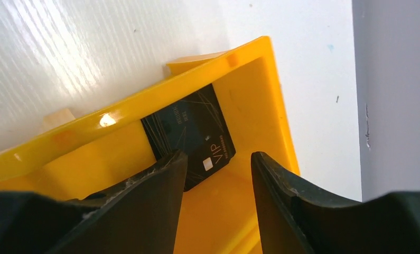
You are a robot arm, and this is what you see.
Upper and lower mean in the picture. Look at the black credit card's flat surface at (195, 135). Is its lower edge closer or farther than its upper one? farther
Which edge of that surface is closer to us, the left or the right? left
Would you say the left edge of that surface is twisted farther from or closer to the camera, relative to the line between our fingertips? closer
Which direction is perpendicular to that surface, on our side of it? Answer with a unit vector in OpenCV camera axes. [0.54, 0.15, -0.83]
